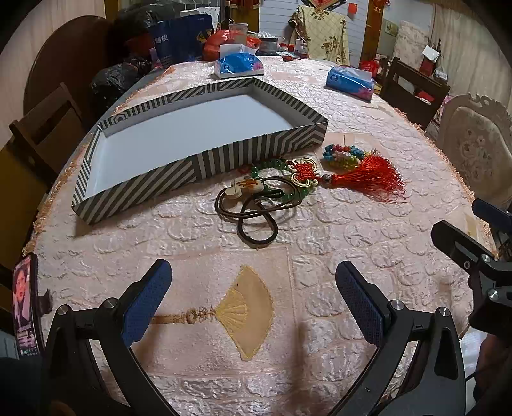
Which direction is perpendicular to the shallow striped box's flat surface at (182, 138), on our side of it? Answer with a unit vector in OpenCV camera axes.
[0.02, -0.59, -0.80]

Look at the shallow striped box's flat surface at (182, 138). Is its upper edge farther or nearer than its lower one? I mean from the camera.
farther

